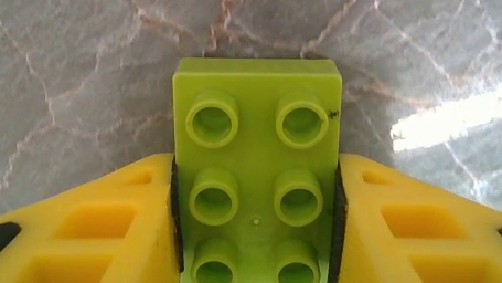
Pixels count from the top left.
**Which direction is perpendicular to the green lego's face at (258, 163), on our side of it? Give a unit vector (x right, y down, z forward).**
x=-0.02, y=0.43, z=-0.90

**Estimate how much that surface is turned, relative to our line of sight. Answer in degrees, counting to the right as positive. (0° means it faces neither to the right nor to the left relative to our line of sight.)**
0

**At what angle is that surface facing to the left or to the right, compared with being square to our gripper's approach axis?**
0°

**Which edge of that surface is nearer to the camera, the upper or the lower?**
the upper edge

